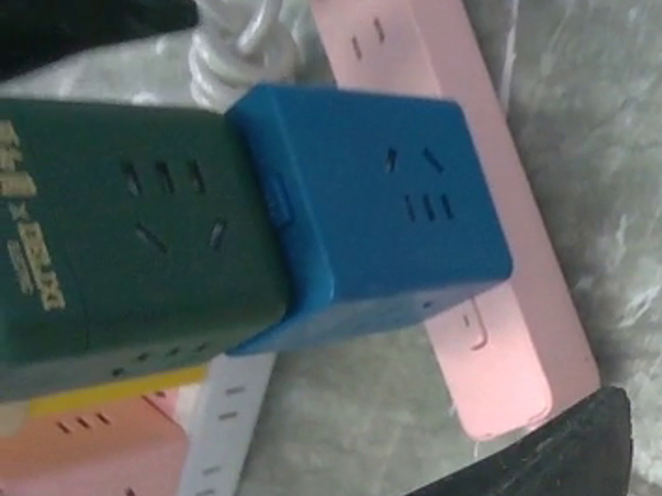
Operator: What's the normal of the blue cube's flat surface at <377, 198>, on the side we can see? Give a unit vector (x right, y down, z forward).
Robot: x=0.49, y=-0.32, z=-0.81
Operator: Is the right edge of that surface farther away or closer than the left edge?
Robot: Farther away.
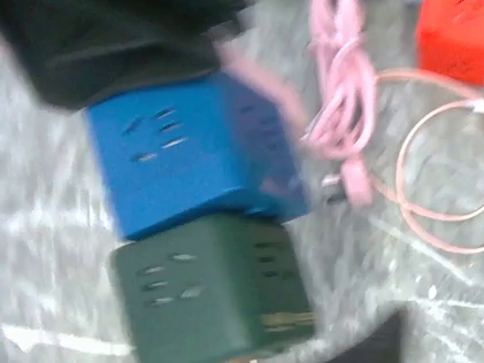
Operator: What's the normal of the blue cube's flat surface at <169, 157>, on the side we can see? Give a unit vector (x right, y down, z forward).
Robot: x=-0.53, y=-0.15, z=-0.83
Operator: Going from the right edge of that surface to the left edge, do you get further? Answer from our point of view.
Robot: Yes.
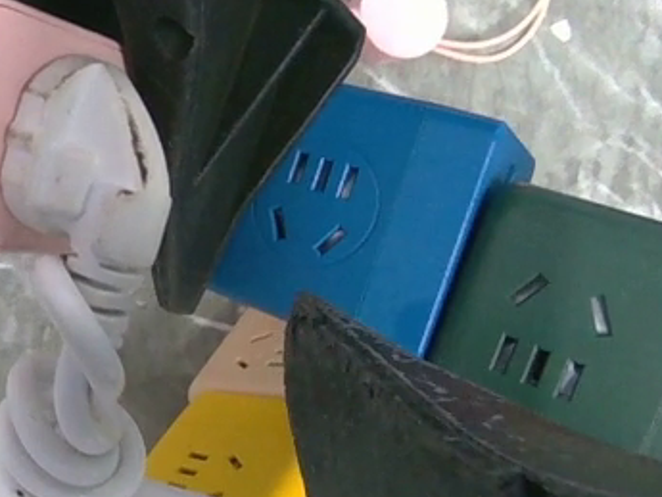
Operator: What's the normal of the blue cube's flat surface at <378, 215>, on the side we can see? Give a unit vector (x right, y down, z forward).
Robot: x=-0.31, y=-0.09, z=-0.95
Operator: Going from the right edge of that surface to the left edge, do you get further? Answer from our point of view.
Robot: Yes.
